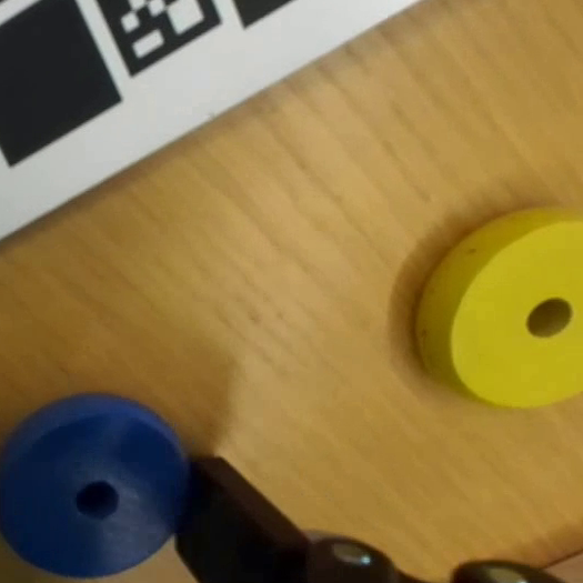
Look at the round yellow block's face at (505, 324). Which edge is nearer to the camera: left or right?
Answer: left
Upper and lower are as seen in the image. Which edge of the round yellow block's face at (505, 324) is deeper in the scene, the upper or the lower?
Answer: lower
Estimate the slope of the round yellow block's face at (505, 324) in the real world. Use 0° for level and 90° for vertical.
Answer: 2°
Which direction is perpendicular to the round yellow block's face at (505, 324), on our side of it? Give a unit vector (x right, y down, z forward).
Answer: [0.46, 0.25, -0.85]
